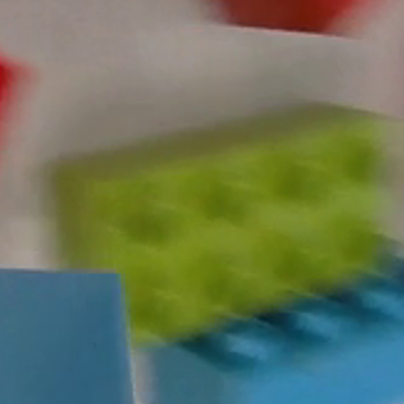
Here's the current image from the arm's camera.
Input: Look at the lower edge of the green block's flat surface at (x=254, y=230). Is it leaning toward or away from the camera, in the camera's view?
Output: away from the camera
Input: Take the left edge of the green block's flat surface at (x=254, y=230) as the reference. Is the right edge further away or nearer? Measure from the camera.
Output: further away
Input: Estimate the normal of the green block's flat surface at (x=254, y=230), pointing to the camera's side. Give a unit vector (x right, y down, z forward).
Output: x=0.58, y=0.17, z=-0.80
